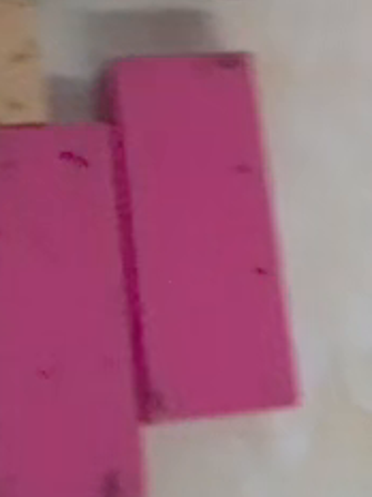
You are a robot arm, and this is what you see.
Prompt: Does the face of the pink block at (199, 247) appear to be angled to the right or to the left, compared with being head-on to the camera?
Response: Right

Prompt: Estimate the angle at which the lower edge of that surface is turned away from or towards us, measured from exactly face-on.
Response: Towards by 8 degrees

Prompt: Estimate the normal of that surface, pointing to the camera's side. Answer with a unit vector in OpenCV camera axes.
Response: [0.30, -0.13, -0.95]

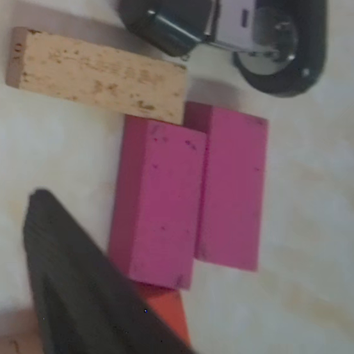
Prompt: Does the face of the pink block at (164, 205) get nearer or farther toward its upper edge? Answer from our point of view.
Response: Nearer

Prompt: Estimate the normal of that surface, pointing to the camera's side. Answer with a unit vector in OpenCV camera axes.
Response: [0.62, 0.22, -0.75]

